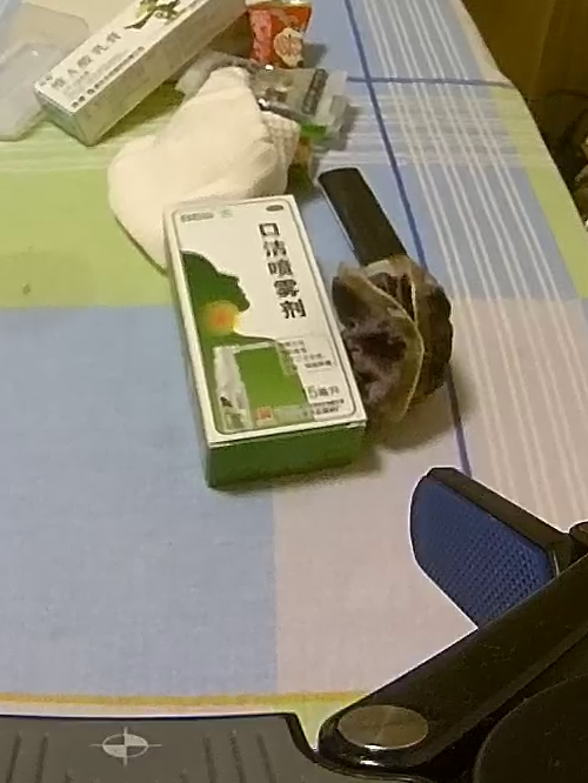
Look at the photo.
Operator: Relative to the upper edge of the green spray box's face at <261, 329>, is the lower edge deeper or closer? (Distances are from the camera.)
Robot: Closer
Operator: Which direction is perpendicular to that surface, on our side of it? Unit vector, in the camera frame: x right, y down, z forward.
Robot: [0.08, -0.54, -0.84]
